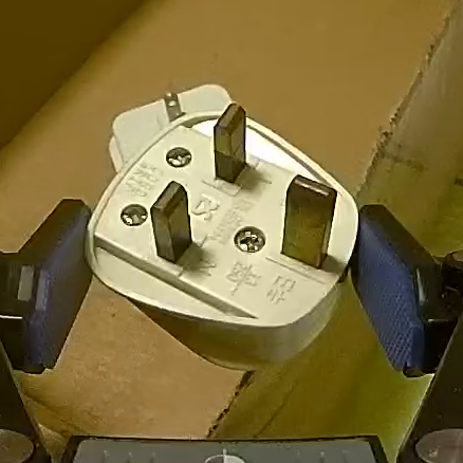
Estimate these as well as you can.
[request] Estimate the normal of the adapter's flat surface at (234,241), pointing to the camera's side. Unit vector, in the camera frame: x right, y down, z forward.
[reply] [-0.05, -0.52, -0.85]
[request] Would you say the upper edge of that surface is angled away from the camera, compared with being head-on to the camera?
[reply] Yes.
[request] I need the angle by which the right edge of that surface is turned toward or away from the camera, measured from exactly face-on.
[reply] 3 degrees toward the camera.
